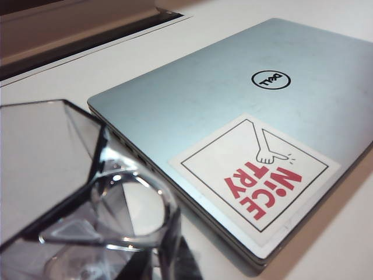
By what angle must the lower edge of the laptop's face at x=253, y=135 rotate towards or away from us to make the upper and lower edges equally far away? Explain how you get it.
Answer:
Normal (right, down, forward): (-0.07, -0.73, -0.68)
Result: turn it 49 degrees away from us
